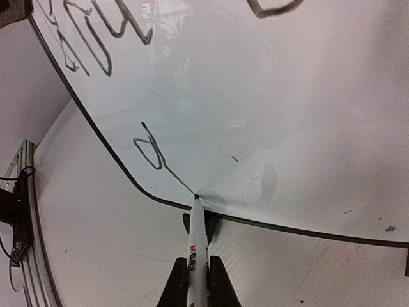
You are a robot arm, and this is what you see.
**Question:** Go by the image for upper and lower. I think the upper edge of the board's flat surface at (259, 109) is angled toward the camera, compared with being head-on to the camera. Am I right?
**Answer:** yes

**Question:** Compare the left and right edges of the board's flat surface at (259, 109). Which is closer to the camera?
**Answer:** the right edge

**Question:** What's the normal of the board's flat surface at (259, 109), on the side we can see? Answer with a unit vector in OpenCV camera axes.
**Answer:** [-0.42, 0.68, -0.60]

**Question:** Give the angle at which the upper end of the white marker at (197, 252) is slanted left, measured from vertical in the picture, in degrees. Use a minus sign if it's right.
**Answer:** -1

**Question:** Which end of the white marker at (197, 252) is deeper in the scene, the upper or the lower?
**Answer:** the upper end

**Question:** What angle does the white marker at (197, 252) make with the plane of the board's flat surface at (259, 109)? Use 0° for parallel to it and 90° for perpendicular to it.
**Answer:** 53 degrees

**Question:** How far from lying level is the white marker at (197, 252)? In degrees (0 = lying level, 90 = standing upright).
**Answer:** 36 degrees

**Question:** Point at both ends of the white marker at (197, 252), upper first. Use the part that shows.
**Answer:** (198, 199) and (197, 306)

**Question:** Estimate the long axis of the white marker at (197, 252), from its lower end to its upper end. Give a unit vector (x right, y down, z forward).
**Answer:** [-0.02, -0.36, 0.93]

